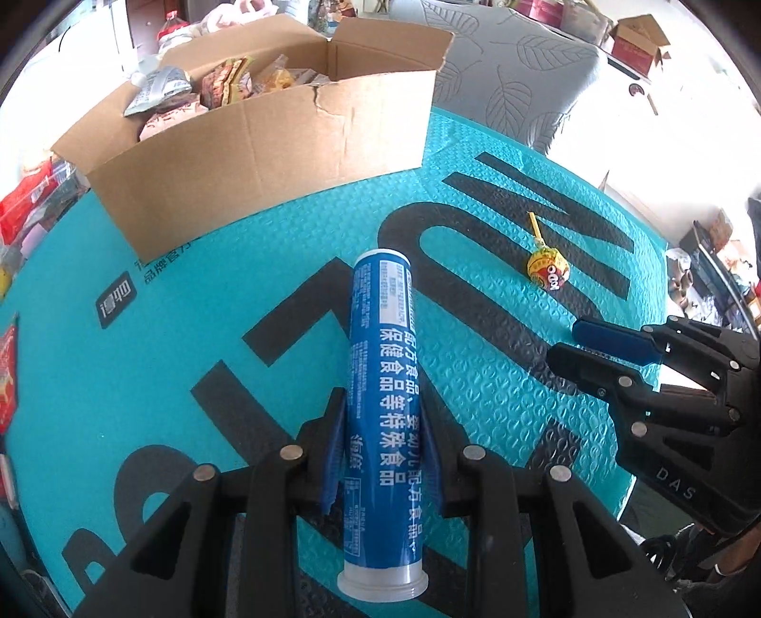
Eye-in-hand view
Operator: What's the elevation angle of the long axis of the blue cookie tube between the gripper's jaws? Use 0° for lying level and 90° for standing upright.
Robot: 1 degree
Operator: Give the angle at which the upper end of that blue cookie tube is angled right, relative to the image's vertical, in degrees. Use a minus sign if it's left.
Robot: 1
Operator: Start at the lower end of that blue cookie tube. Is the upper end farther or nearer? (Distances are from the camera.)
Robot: farther
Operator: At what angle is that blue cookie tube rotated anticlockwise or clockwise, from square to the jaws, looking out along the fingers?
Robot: 1 degree clockwise
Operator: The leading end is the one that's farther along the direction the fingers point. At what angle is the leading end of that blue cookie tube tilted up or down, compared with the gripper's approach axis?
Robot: 46 degrees up
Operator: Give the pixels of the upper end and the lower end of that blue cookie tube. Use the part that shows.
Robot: column 385, row 249 and column 380, row 602
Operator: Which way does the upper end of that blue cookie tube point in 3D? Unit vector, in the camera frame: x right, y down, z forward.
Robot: (0.01, -0.85, 0.52)
